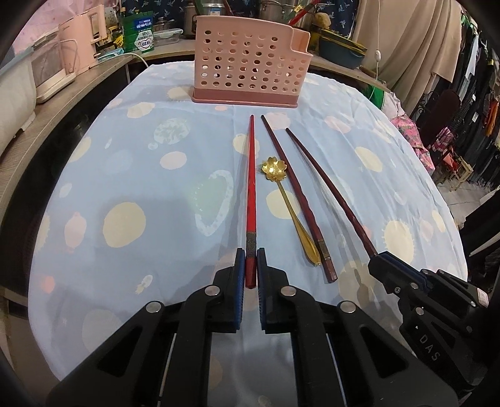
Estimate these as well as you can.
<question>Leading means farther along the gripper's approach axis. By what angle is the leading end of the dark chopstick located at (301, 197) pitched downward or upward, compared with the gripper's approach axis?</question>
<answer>Upward by 42 deg</answer>
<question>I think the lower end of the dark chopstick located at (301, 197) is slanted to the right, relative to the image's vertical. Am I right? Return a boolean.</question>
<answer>True</answer>
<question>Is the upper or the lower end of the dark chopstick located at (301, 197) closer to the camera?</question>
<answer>The lower end</answer>
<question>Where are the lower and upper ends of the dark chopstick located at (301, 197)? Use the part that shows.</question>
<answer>(334, 281) and (261, 115)</answer>
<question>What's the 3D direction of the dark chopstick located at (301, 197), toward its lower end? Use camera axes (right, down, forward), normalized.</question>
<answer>[0.23, 0.82, -0.52]</answer>
